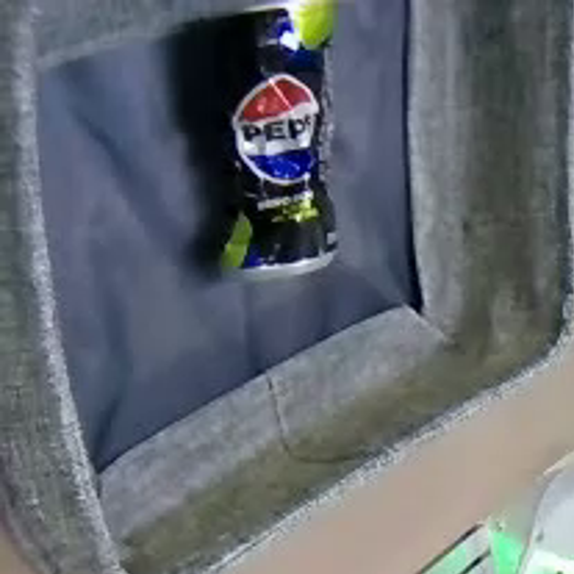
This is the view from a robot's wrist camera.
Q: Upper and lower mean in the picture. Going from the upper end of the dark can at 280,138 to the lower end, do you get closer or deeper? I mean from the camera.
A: Deeper
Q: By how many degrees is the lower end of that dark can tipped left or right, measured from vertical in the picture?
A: 1 degree right
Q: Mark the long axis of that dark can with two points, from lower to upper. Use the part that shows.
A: 287,275 and 281,3
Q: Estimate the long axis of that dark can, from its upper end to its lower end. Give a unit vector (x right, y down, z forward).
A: (0.13, 0.95, 0.28)
